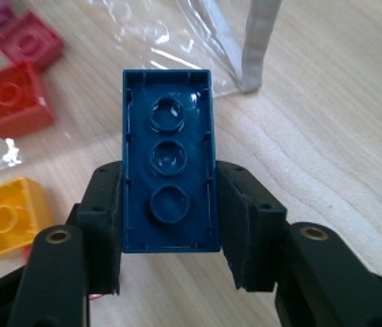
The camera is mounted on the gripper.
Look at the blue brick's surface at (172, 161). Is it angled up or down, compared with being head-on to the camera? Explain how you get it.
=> Normal (right, down, forward): x=0.13, y=-0.20, z=-0.97
Result: Up.
